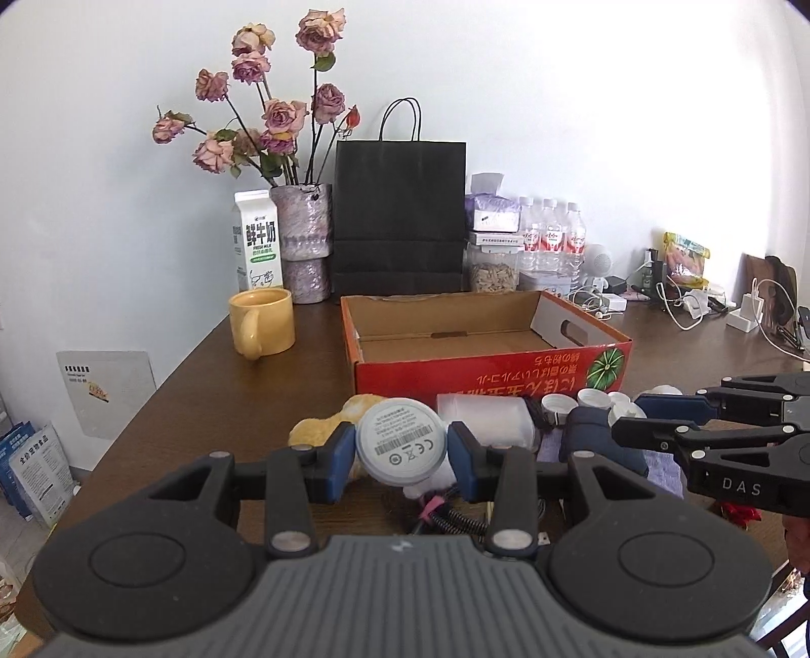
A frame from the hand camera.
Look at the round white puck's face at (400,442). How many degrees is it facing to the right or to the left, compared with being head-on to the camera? left by 3 degrees
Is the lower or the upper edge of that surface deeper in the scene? upper
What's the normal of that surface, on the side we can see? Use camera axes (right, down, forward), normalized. x=-0.03, y=-0.67, z=-0.74
